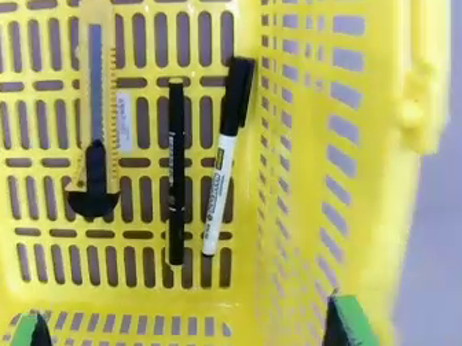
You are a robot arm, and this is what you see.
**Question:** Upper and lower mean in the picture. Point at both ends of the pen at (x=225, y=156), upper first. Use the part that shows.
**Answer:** (x=242, y=58) and (x=205, y=255)

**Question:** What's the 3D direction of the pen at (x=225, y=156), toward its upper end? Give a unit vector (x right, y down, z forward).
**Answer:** [0.18, -0.92, -0.34]

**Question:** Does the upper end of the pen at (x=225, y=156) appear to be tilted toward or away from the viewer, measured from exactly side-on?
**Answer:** toward

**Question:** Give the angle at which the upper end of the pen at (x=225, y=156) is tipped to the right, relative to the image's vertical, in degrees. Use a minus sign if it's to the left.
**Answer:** 11

